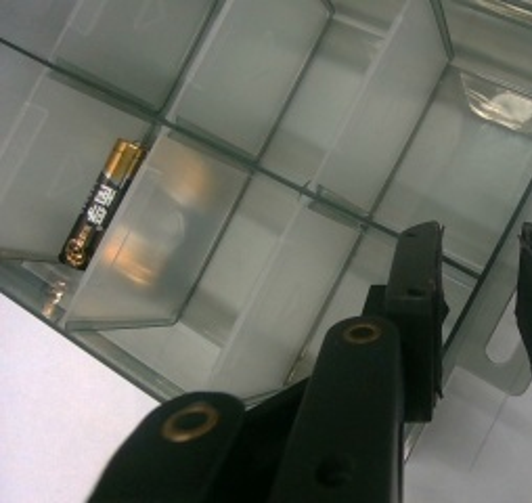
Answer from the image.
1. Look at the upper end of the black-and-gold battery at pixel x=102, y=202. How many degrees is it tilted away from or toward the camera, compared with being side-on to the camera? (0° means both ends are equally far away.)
Toward the camera by 7°.
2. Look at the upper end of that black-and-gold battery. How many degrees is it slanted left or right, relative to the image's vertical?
Right by 27°.
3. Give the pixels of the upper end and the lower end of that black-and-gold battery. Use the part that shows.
x=134, y=142 and x=69, y=266
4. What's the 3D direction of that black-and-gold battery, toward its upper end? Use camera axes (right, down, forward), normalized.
(0.42, -0.90, -0.09)
